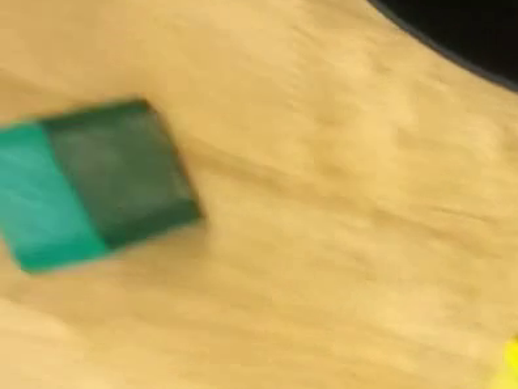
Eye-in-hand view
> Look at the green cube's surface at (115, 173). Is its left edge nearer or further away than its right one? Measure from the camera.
nearer
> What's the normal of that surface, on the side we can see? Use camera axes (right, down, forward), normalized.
[0.77, -0.22, -0.59]
